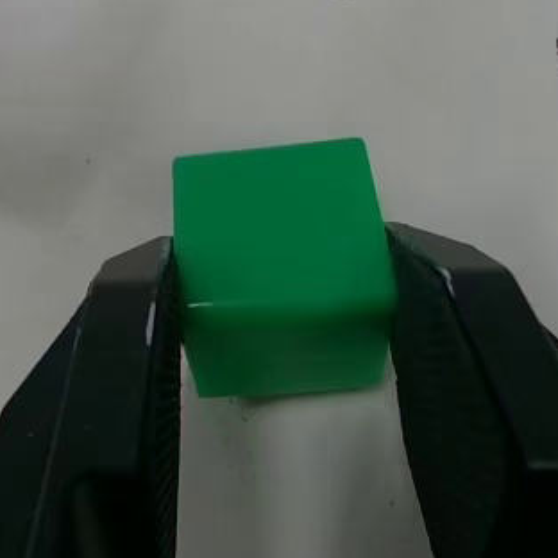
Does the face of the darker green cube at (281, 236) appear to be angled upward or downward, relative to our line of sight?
up
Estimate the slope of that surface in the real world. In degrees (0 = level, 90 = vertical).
7 degrees
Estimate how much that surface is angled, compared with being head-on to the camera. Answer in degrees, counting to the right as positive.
-4
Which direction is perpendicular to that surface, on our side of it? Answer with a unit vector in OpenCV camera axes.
[-0.06, -0.50, -0.87]
